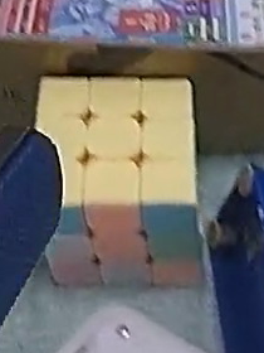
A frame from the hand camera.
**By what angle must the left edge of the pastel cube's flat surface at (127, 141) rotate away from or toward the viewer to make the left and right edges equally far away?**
Turn it toward the viewer by 5°

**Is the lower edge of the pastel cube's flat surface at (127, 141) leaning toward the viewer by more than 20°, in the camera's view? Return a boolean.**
True

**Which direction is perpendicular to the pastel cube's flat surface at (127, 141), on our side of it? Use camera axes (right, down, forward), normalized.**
(-0.07, -0.56, -0.82)

